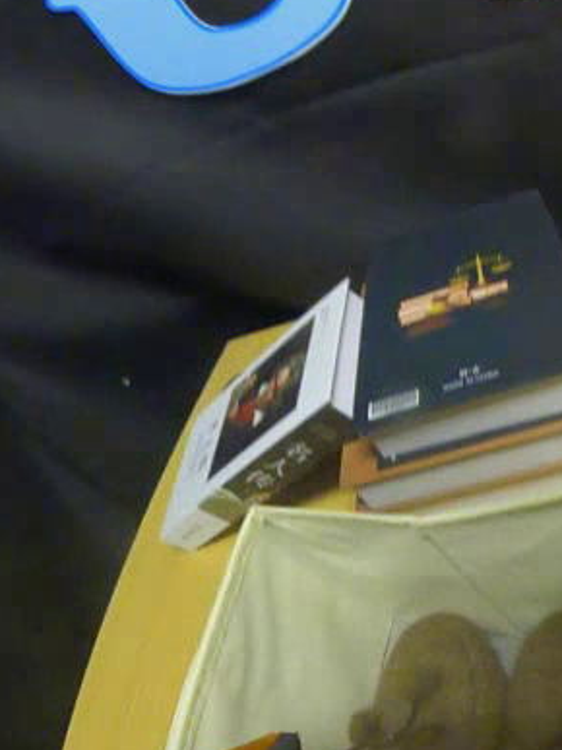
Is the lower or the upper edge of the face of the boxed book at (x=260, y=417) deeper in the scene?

Upper.

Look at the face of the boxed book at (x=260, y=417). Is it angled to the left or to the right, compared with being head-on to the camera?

Left.

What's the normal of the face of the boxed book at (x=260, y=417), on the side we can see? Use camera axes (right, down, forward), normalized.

(-0.82, -0.49, -0.30)

